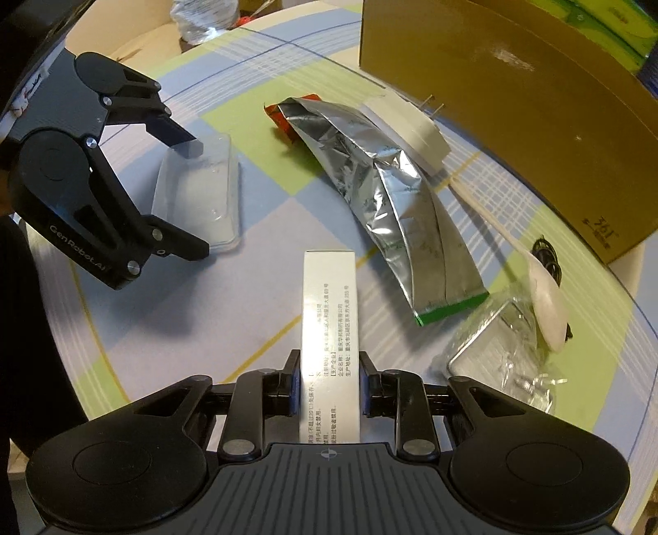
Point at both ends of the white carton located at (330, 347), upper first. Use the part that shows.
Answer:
(330, 250) and (330, 443)
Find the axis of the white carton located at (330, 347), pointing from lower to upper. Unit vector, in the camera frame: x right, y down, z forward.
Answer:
(0.00, -0.91, 0.41)
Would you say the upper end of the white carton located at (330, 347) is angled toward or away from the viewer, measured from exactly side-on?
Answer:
away
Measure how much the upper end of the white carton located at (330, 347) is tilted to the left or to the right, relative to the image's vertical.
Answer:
0 degrees
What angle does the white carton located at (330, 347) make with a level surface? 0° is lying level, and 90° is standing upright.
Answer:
0 degrees
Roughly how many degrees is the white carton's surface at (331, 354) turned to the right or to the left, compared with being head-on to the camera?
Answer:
left by 1 degree
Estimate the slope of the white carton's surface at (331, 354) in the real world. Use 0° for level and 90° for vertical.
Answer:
3 degrees
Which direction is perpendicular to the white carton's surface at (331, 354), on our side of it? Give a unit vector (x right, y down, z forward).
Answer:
(-0.02, -0.41, -0.91)
